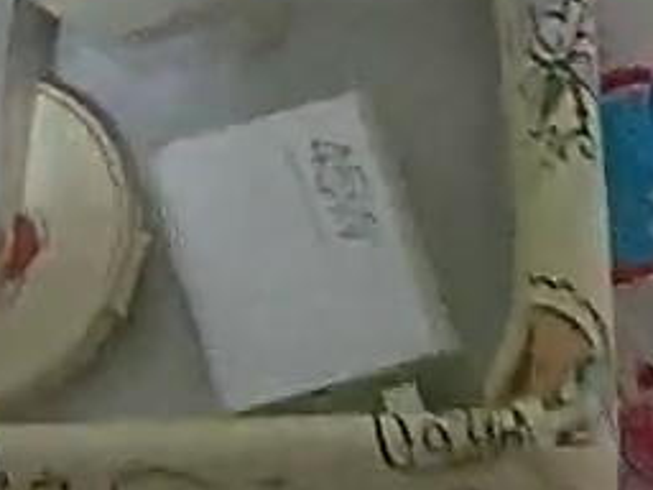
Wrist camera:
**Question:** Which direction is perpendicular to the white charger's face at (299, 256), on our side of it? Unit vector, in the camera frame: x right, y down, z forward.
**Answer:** x=-0.13, y=-0.34, z=-0.93

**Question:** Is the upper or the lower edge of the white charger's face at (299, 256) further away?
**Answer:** Upper

